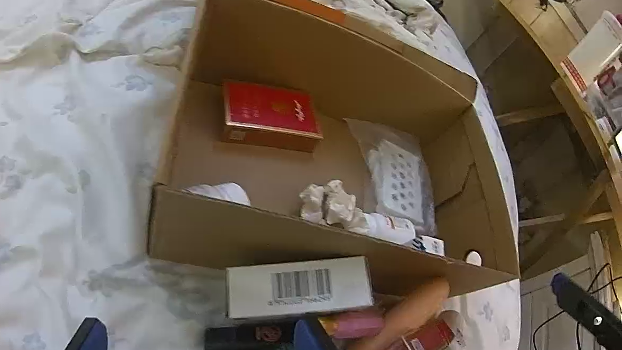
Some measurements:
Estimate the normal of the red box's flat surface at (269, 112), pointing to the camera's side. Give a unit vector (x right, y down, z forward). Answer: [0.45, -0.47, -0.76]
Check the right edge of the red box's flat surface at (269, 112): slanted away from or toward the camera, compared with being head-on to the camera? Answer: away
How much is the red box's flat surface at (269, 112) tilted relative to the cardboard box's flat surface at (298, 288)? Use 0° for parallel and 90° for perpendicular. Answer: 21°
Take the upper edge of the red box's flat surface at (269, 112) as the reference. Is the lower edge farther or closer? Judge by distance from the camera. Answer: closer
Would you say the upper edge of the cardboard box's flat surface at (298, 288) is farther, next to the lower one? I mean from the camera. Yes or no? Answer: yes
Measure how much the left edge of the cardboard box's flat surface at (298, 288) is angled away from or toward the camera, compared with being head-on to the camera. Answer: 5° toward
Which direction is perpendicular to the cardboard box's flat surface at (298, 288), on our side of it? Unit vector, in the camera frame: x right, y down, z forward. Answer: [0.10, -0.48, -0.87]
